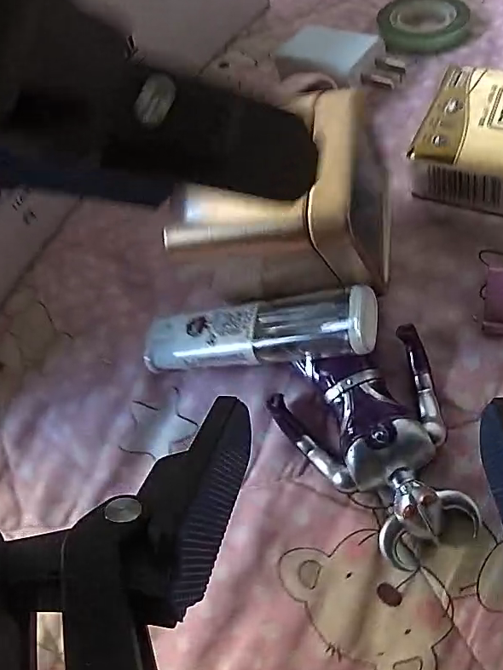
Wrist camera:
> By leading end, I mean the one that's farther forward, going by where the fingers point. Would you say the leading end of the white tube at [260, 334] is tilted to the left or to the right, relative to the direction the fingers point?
left
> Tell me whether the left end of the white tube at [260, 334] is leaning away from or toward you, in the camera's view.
away
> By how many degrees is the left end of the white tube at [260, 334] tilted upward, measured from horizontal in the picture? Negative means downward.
-9
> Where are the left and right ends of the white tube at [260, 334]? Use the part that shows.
[142, 352] and [379, 314]
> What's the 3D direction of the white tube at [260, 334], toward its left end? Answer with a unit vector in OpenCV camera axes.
x=-0.84, y=0.14, z=0.52
